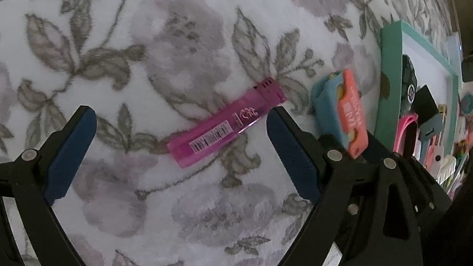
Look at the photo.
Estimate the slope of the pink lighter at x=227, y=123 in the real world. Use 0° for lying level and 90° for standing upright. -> 0 deg.
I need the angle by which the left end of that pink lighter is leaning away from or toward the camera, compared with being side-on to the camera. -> 11 deg toward.
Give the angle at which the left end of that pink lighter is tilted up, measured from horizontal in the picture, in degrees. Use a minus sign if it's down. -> -36
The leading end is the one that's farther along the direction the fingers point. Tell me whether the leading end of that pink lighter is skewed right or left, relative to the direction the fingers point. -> Right.
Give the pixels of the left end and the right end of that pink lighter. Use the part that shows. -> x=172, y=159 and x=279, y=83
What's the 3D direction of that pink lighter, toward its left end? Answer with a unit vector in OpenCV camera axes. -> x=-0.79, y=0.59, z=-0.19
